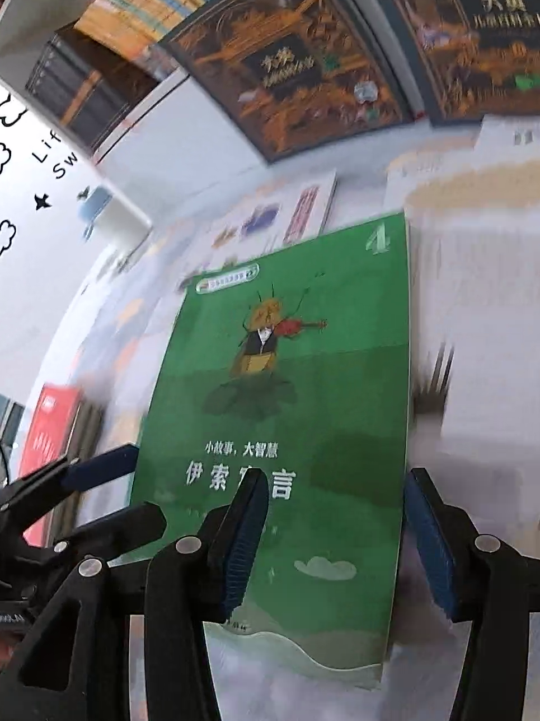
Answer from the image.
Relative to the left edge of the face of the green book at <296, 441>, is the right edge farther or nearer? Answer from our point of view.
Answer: nearer
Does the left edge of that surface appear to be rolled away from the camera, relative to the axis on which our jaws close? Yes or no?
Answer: yes
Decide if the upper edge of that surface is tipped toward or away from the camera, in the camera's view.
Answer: away
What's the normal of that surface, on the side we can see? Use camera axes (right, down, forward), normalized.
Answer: x=-0.58, y=-0.43, z=-0.69
